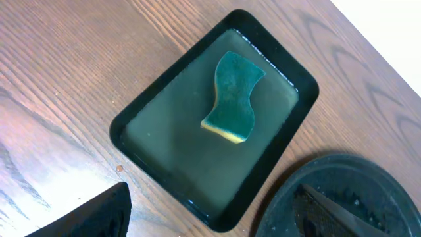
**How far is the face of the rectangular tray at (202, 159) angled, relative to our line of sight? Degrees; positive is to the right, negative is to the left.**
16

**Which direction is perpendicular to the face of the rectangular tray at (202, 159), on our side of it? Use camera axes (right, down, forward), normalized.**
(0.31, -0.21, -0.93)

